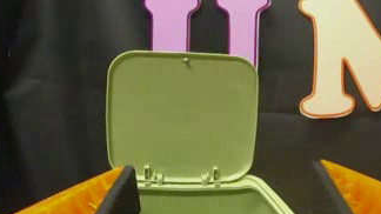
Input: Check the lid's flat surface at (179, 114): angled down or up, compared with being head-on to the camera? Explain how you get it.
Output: Normal (right, down, forward): [0.15, 0.31, -0.94]
Result: down
